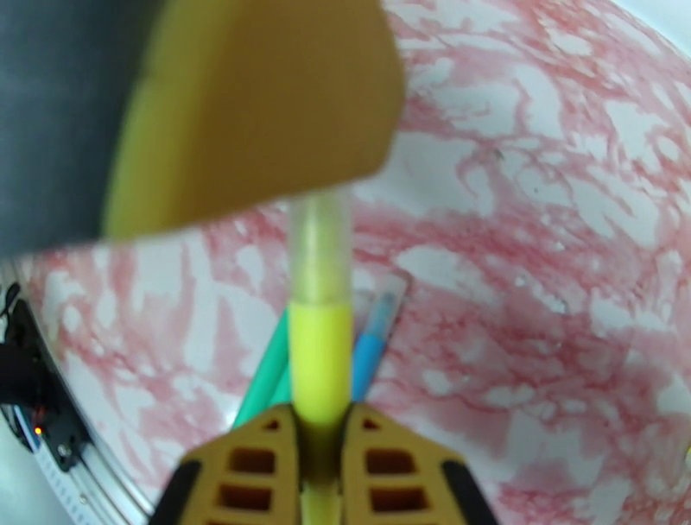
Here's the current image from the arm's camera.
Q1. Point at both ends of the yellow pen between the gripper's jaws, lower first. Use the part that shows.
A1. (321,524) and (320,188)

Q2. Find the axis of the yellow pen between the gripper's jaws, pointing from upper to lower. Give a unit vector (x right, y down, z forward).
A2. x=0.00, y=1.00, z=0.05

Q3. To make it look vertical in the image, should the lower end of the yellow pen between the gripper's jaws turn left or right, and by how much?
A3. 0 deg

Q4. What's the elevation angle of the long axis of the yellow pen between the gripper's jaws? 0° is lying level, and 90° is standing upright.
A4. 20 deg

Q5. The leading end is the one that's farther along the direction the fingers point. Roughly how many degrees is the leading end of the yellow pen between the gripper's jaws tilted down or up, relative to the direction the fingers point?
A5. up by 64 deg

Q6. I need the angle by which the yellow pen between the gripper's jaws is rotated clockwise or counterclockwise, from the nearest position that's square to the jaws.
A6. clockwise by 1 deg

